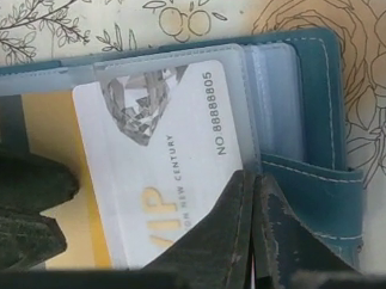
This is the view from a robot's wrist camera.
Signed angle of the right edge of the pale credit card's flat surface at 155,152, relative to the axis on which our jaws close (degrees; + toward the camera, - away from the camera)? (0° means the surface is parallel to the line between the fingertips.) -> 16
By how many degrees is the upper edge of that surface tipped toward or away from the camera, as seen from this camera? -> 14° toward
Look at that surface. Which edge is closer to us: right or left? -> right
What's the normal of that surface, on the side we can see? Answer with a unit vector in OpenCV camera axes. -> (-0.40, 0.21, -0.89)
